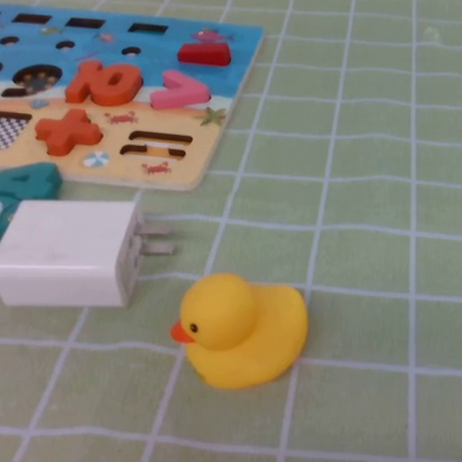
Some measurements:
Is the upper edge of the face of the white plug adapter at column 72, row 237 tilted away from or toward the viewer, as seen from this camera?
away
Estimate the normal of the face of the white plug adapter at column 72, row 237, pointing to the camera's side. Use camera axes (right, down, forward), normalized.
(-0.06, -0.69, -0.73)
